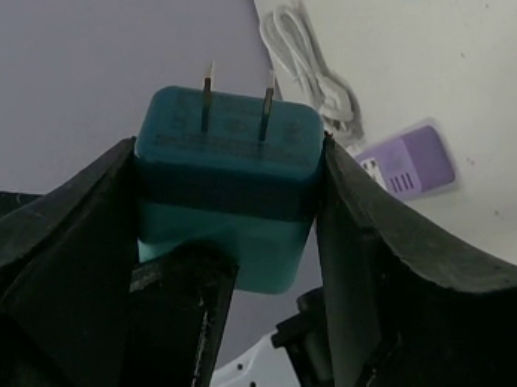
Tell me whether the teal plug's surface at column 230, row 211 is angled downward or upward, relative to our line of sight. Down.
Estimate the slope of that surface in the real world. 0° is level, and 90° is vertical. 64°.
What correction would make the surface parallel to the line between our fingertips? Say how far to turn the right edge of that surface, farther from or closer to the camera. Turn it farther from the camera by 3°.
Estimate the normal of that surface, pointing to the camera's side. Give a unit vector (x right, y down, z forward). (-0.05, 0.73, -0.68)
